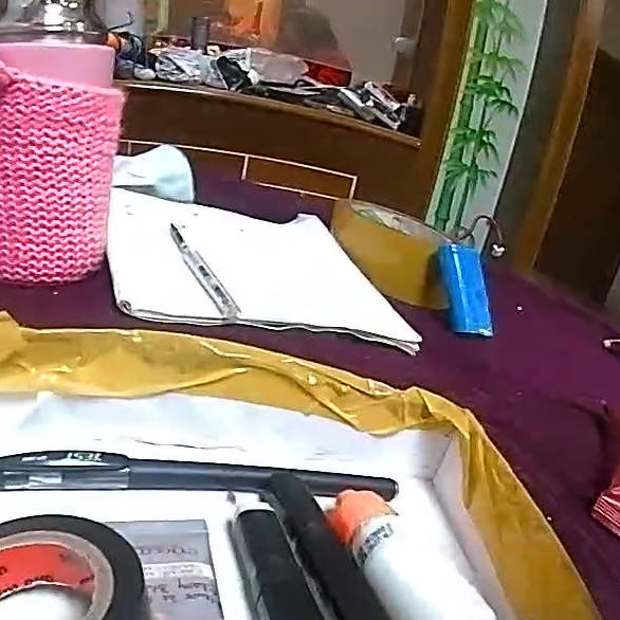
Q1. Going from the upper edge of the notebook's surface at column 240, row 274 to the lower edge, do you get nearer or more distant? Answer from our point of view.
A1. nearer

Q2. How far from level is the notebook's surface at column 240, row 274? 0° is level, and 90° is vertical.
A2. 5°

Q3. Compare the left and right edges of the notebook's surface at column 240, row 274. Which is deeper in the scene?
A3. right

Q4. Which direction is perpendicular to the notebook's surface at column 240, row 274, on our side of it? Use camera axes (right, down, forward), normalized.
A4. x=0.31, y=-0.86, z=-0.40

